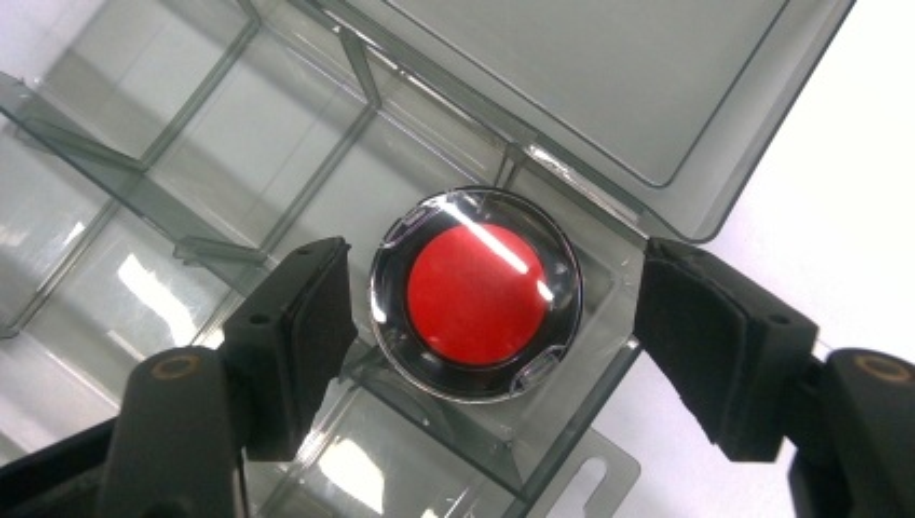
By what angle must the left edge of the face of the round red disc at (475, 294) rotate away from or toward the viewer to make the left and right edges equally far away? Turn it away from the viewer by 2°.
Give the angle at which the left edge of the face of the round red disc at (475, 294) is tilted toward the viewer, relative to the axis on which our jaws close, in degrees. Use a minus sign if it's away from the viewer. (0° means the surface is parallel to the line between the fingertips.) -1
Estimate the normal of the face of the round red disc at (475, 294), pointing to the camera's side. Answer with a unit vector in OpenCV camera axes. [-0.01, -0.06, -1.00]
